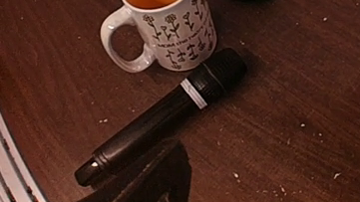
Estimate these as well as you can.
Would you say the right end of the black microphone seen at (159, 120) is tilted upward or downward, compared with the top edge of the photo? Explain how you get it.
Ends: right (241, 58); left (77, 181)
Result: upward
